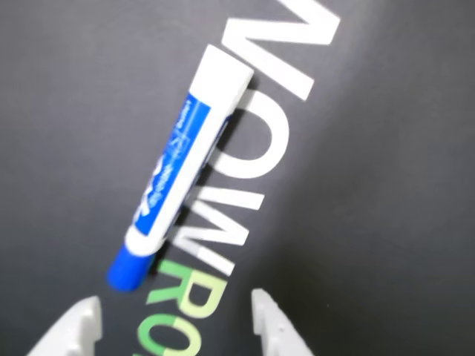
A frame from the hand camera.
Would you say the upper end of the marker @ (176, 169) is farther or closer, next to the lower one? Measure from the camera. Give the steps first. Ends: upper (231, 56); lower (118, 289)
Axis, lower to upper (right, down, forward): (0.48, -0.81, -0.35)
Result: Closer.
